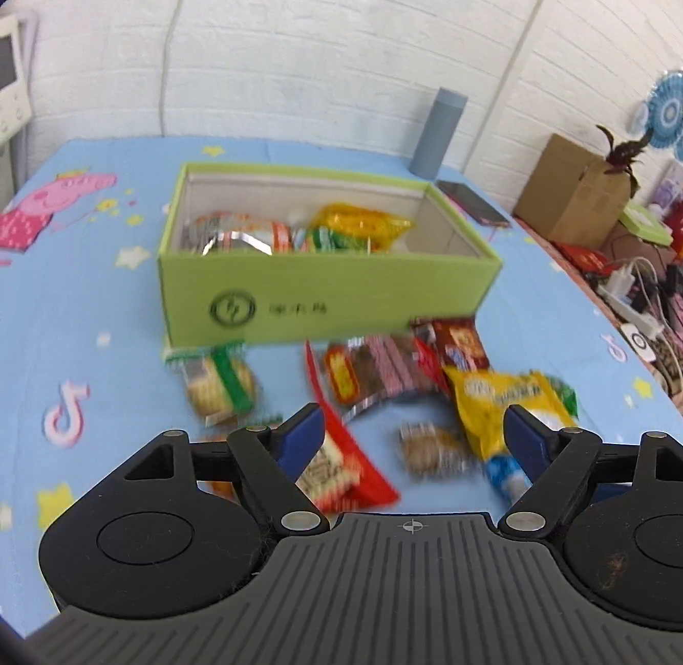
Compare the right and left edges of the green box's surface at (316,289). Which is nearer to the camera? left
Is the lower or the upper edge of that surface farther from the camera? lower
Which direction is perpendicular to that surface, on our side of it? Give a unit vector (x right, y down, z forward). (0.27, 0.71, -0.65)
